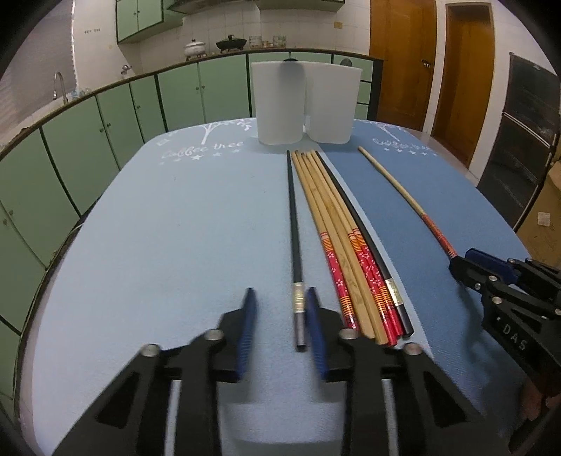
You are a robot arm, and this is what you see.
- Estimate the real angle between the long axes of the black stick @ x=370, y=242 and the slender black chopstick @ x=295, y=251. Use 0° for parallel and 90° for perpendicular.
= 7°
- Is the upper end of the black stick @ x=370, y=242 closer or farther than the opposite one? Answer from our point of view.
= Farther
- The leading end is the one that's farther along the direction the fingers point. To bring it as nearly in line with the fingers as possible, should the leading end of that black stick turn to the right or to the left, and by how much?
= Turn it 8° right
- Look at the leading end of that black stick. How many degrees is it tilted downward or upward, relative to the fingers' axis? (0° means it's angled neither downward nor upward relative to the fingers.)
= 31° up
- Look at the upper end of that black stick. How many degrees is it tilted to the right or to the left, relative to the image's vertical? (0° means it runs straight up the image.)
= 27° left
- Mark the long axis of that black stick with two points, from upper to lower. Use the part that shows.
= x=317, y=154 and x=411, y=335
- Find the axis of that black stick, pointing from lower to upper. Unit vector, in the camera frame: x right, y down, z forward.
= [-0.13, -0.68, 0.72]
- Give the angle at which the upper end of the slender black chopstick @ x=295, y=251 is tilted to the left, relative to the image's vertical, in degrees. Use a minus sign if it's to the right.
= 4
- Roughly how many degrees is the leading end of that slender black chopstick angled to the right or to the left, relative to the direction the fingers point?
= 0°
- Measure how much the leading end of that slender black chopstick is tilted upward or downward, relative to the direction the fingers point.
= 32° up
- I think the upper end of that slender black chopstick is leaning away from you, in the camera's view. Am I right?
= Yep
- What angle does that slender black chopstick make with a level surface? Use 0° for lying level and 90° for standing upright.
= 0°
